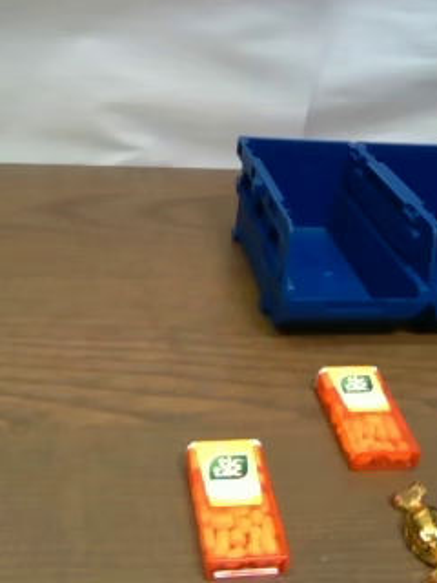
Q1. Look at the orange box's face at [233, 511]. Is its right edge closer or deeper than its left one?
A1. deeper

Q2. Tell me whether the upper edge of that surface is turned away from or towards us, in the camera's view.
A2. away

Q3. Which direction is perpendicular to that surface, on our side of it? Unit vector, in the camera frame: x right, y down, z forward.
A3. [0.11, -0.78, -0.61]

